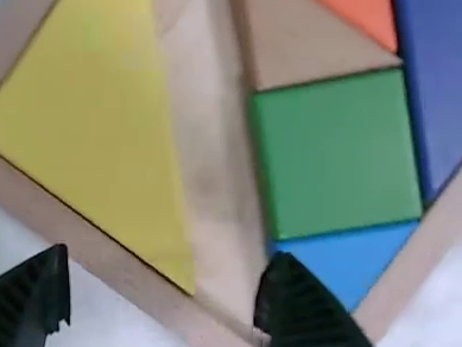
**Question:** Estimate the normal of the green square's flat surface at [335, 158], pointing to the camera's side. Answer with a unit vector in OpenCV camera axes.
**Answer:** (0.21, 0.05, -0.98)

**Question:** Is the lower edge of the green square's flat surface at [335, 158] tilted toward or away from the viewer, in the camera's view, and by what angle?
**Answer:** 1° away

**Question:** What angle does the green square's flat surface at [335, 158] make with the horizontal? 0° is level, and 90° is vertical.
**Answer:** 1°

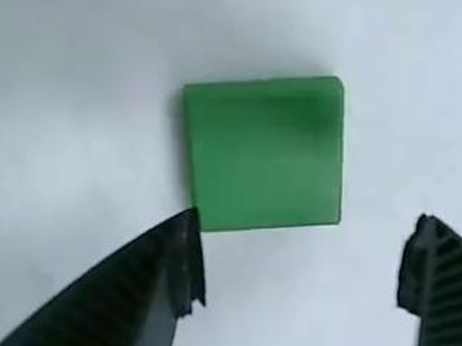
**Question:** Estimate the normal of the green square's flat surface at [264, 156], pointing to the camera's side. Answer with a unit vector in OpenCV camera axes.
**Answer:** (0.02, 0.42, -0.91)

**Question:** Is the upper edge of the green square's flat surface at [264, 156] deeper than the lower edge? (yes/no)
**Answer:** no

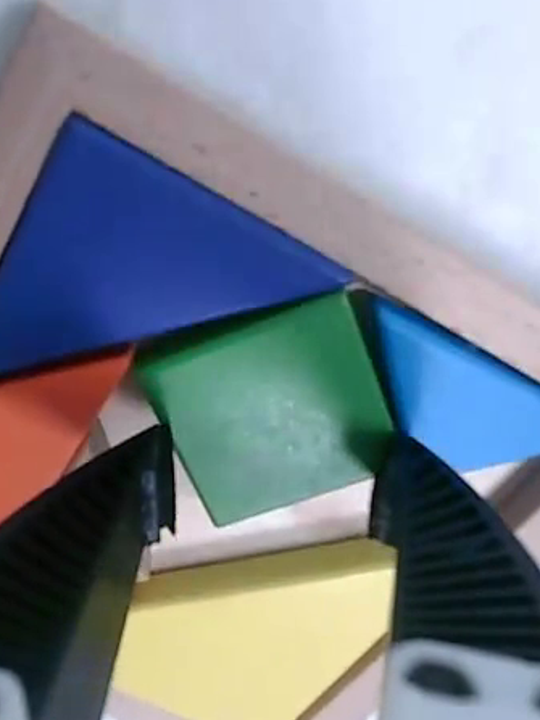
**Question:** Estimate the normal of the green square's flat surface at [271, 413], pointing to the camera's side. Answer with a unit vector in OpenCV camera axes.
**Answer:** (0.06, 0.46, -0.88)

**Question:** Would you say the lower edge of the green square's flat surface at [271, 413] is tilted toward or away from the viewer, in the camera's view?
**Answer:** away

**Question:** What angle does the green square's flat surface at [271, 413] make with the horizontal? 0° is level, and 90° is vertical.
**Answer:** 3°

